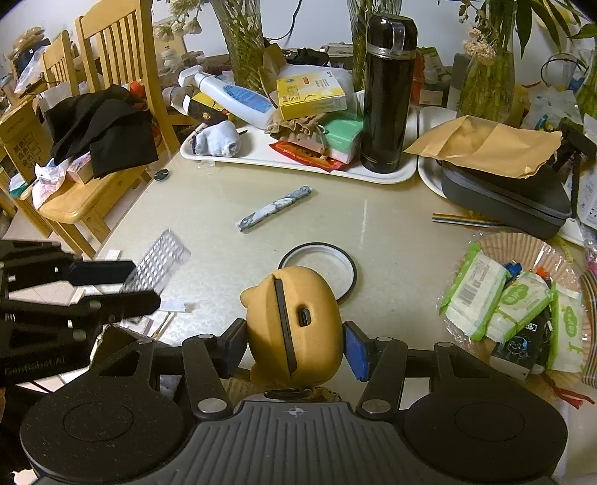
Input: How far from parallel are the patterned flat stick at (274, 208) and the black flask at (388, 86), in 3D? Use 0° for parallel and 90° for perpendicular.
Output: 88°.
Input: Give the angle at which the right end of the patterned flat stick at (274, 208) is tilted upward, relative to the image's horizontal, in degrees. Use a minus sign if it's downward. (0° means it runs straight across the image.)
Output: 29
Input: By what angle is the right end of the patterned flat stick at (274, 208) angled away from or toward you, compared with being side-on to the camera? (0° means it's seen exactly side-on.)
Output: Away by 14°.
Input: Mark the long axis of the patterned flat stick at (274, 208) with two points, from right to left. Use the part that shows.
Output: (311, 188) and (237, 228)
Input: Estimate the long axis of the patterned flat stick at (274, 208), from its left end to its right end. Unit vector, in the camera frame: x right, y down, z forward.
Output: (0.83, -0.49, 0.25)
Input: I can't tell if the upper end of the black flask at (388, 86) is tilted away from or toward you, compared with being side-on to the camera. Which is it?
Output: Toward.
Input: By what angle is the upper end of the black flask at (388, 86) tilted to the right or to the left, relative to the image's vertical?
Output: Right by 5°.
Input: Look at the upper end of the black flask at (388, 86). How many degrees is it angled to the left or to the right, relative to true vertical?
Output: Right by 1°.
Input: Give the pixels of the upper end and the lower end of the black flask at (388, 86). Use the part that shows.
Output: (393, 1) and (377, 173)
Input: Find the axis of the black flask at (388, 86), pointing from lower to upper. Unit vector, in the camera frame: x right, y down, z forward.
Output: (-0.10, -0.53, -0.84)
